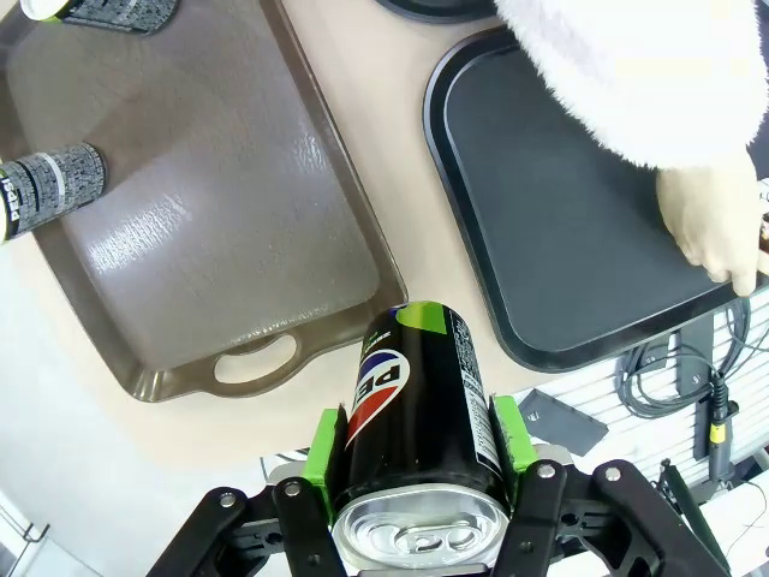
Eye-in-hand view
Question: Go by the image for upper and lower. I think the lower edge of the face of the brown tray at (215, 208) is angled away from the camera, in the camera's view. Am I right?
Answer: Yep

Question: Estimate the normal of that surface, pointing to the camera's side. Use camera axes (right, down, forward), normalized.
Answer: x=-0.05, y=0.41, z=-0.91

